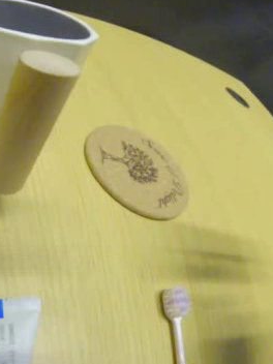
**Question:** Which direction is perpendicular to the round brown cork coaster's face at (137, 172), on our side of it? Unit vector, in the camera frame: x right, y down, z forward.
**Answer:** (0.56, -0.56, -0.61)

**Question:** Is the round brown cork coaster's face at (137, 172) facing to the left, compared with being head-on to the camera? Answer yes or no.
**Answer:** no

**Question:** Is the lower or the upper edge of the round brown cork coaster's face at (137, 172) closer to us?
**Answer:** lower

